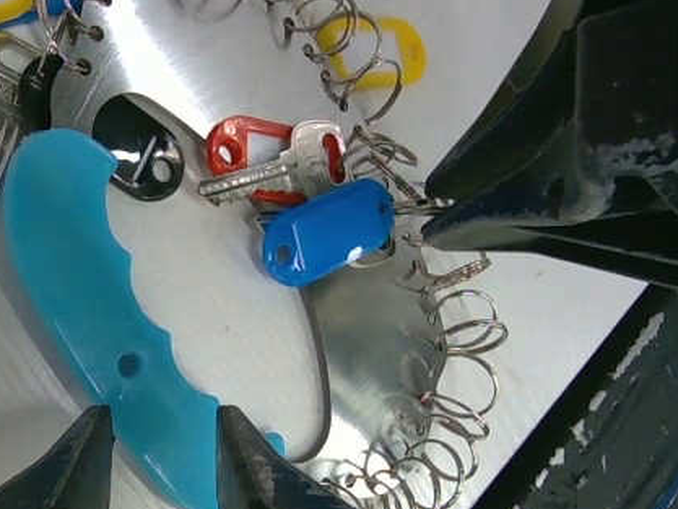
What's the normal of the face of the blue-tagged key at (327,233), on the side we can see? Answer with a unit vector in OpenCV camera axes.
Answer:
[0.64, -0.02, -0.77]
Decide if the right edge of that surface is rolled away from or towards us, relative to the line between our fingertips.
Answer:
away
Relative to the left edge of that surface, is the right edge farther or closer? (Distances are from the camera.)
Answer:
farther
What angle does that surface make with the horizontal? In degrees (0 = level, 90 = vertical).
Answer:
7 deg
